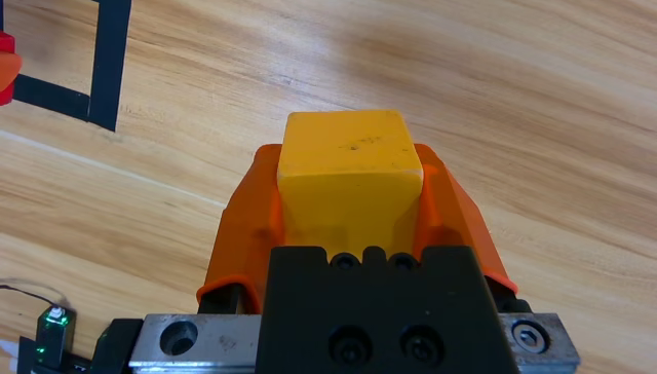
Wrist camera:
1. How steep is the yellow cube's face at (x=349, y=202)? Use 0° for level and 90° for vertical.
9°.
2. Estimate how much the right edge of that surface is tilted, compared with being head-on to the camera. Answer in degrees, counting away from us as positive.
3
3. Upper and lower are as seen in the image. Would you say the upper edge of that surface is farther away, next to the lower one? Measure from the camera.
No.
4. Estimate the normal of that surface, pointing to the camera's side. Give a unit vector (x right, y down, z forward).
(0.00, 0.57, -0.82)
